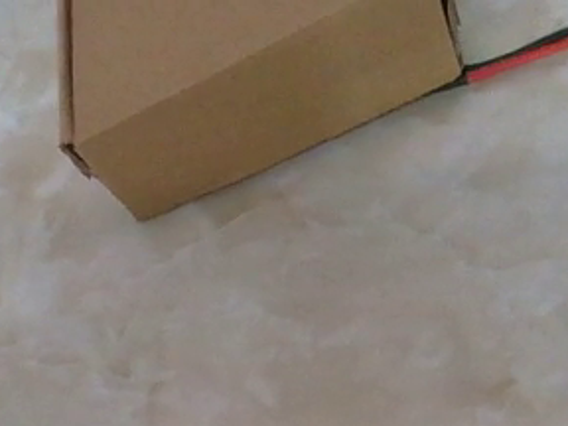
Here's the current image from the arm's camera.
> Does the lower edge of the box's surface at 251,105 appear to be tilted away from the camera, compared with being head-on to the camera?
yes
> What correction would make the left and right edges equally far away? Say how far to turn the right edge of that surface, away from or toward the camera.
turn it toward the camera by 7°
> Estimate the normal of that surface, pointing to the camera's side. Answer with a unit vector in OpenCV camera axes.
(0.11, 0.72, -0.68)
